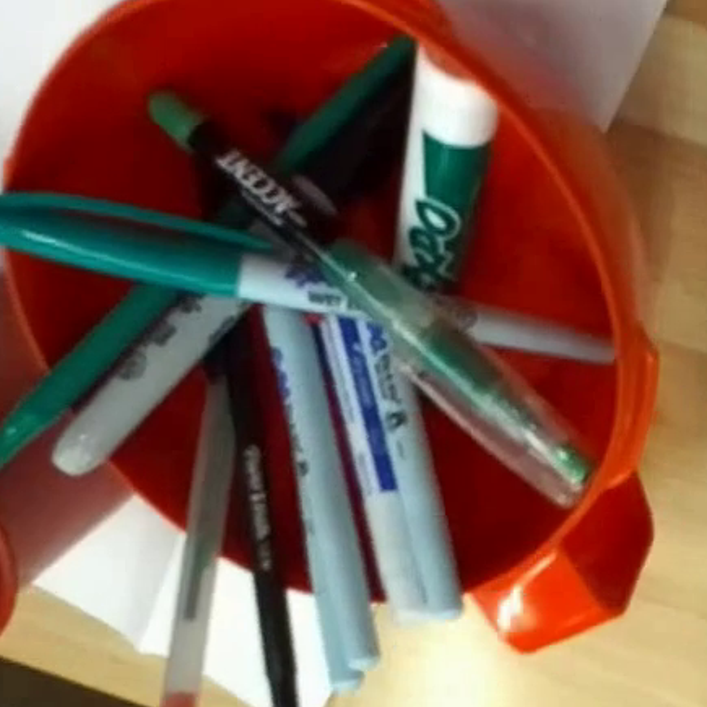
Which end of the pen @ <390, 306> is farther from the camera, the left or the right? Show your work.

Ends: left <158, 89>; right <587, 491>
Axis, right to left (right, down, forward): (-0.67, -0.64, 0.38)
Result: The left end

